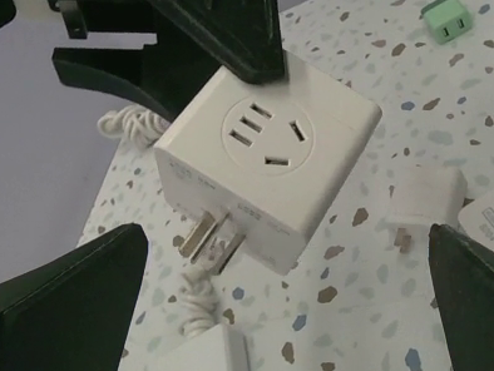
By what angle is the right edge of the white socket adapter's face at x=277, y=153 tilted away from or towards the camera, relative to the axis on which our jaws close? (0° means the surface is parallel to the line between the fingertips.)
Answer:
9° away
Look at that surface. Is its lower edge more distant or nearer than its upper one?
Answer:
nearer
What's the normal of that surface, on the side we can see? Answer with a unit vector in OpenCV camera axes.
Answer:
[0.05, -0.34, -0.94]
